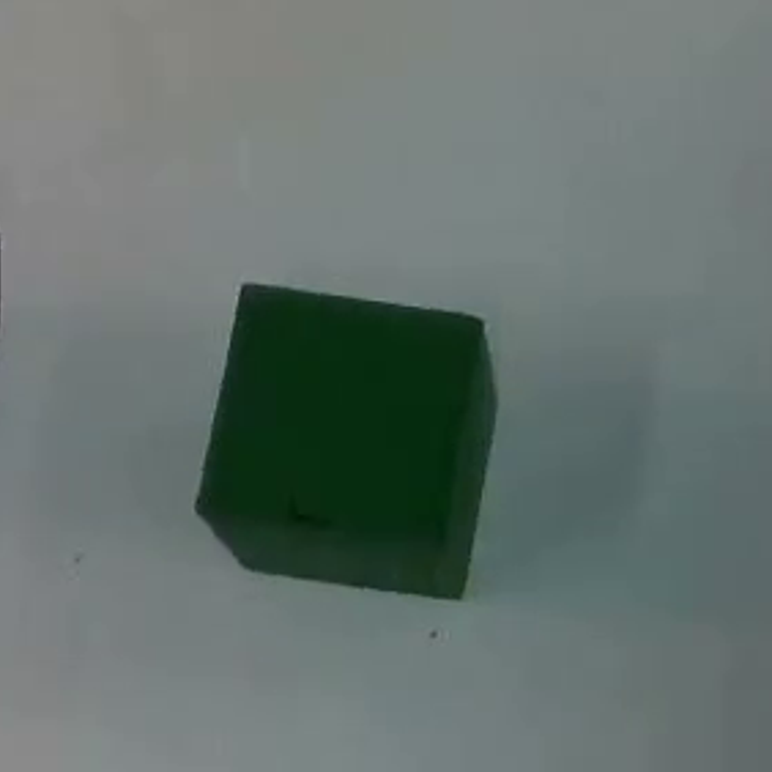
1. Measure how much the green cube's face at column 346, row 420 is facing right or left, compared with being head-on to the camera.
left by 9°
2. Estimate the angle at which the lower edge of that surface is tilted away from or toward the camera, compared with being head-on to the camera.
toward by 20°
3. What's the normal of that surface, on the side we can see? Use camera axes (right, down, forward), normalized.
x=-0.13, y=-0.36, z=-0.92
